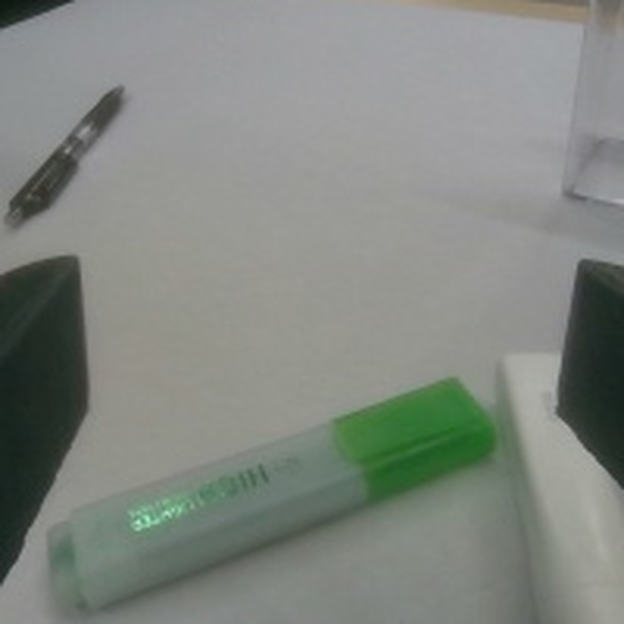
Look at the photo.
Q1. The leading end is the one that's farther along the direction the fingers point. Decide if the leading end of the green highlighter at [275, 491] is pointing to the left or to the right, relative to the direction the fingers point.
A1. right

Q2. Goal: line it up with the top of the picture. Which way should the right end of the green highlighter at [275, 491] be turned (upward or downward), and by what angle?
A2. turn it 21 degrees down

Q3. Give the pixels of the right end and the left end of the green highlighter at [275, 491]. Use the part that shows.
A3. [485, 410] and [51, 576]

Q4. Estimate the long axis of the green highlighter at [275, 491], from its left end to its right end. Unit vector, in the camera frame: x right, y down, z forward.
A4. x=0.92, y=-0.30, z=0.26

